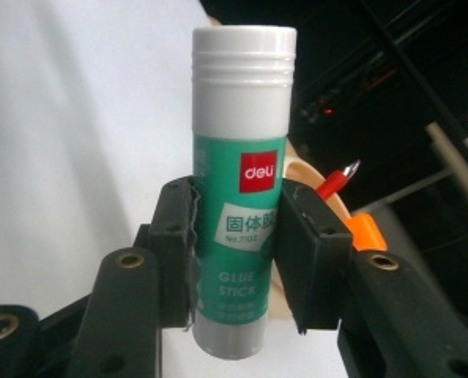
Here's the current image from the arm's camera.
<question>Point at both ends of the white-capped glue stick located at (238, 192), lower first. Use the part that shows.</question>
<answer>(231, 359) and (246, 27)</answer>
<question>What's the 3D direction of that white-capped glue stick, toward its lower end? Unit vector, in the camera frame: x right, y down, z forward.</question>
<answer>[-0.04, 0.94, 0.34]</answer>
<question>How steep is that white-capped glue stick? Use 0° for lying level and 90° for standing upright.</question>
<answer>41°.</answer>
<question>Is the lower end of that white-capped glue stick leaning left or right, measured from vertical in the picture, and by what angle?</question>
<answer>3° left.</answer>
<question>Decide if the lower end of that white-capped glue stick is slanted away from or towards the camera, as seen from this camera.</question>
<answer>Away.</answer>
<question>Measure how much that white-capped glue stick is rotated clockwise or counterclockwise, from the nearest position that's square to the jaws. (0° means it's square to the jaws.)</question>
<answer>0°.</answer>
